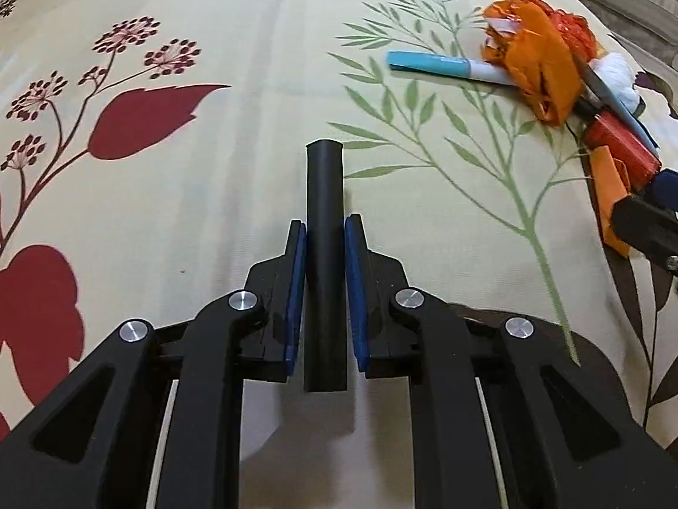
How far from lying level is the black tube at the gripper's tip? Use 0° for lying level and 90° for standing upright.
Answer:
4 degrees
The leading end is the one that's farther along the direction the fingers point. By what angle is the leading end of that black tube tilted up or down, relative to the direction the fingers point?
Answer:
up by 38 degrees
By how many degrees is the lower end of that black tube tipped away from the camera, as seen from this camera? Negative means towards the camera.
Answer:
-19
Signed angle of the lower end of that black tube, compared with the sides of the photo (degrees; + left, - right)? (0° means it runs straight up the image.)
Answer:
0
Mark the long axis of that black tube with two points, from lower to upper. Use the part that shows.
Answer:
(x=325, y=392) and (x=324, y=139)
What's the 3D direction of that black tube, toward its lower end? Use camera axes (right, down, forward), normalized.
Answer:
(0.02, 0.95, -0.32)
